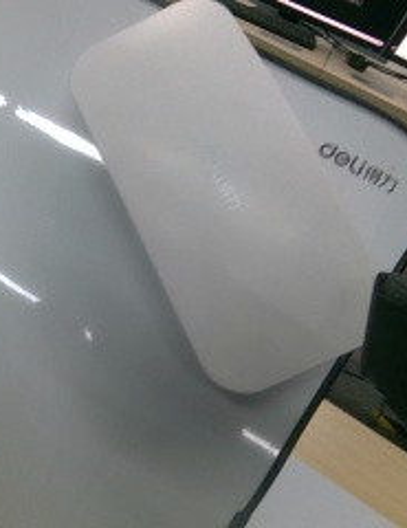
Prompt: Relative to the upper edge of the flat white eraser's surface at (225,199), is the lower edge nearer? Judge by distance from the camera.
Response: yes

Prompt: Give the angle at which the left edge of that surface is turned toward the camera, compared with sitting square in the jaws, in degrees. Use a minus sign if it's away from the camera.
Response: -11

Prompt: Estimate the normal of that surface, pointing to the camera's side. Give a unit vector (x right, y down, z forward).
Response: x=-0.01, y=-0.13, z=-0.99

